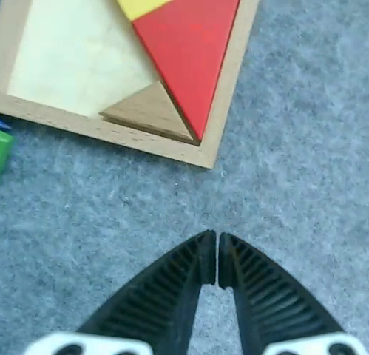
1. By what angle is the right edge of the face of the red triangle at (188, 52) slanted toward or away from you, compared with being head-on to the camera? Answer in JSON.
{"direction": "toward", "degrees": 2}
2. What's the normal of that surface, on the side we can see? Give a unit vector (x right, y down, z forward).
(-0.06, 0.01, -1.00)
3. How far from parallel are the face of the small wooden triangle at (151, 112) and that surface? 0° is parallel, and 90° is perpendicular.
2°
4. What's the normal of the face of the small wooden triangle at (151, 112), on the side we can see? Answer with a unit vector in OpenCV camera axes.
(-0.04, -0.02, -1.00)
